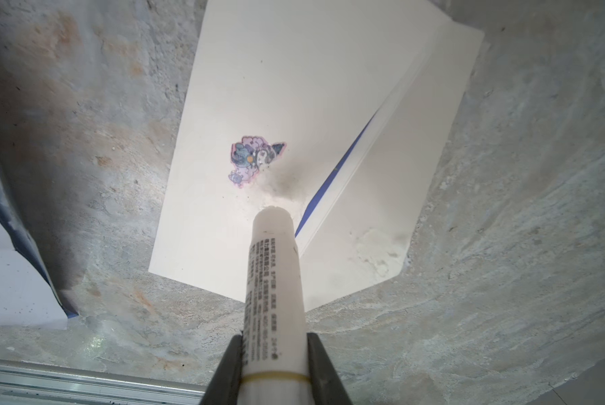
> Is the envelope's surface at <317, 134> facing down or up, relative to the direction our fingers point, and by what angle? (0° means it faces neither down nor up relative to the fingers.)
Down by 5°.
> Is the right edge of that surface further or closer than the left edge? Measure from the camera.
Further.
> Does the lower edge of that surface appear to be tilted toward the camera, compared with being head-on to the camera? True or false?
False.
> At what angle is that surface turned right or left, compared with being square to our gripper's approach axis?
0°.
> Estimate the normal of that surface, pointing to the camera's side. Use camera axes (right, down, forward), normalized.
x=0.14, y=0.47, z=-0.87
